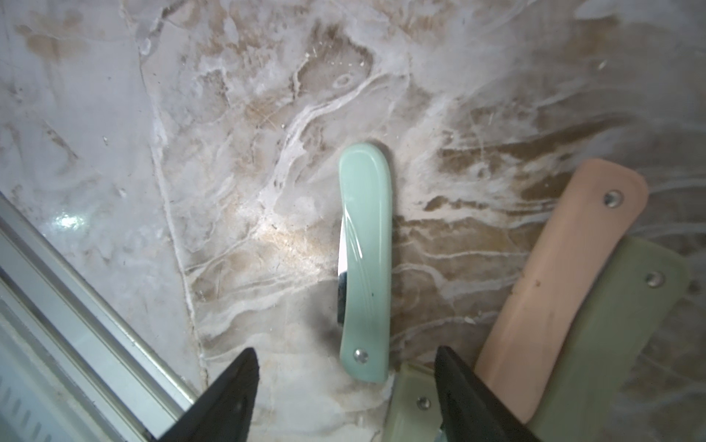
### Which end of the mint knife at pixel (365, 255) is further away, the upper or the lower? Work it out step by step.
Ends: lower (365, 383); upper (364, 142)
Axis, upper to lower (right, down, forward): [0.01, 1.00, 0.09]
Result: The lower end.

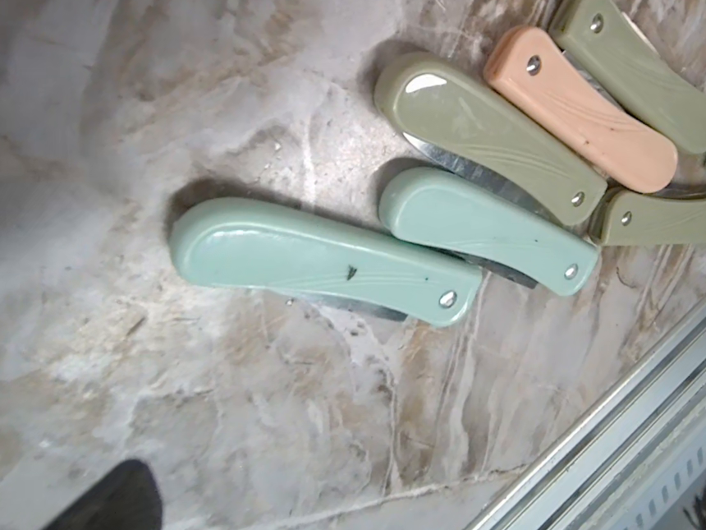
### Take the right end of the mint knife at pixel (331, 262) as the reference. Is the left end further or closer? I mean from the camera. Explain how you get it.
Ends: left (173, 226); right (479, 296)
Axis, right to left (right, down, forward): [-0.83, -0.19, -0.53]
Result: Closer.

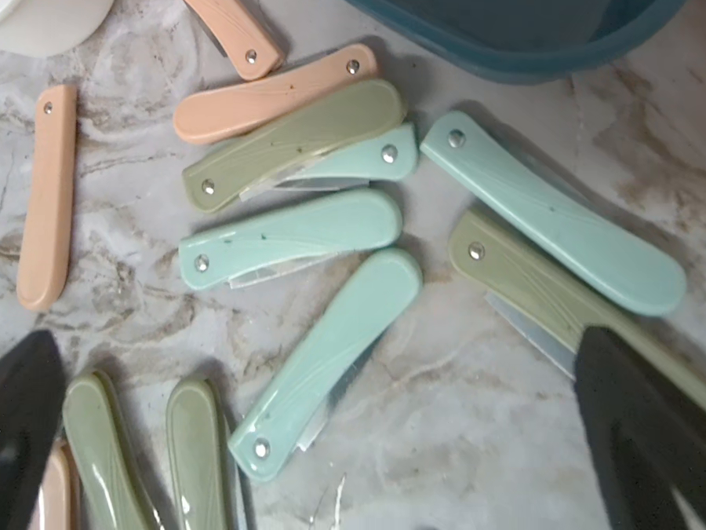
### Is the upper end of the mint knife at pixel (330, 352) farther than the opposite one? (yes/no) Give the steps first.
Ends: upper (406, 252); lower (241, 469)
Axis, lower to upper (right, down, forward): [0.64, -0.74, -0.22]
Result: No.

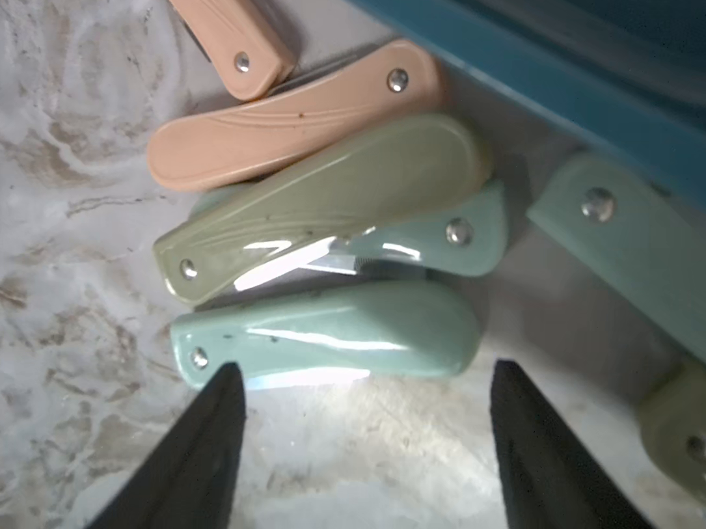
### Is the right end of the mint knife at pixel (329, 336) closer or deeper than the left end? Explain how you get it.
Ends: right (480, 324); left (168, 348)
Axis, left to right (right, down, forward): [0.88, -0.11, -0.46]
Result: Closer.

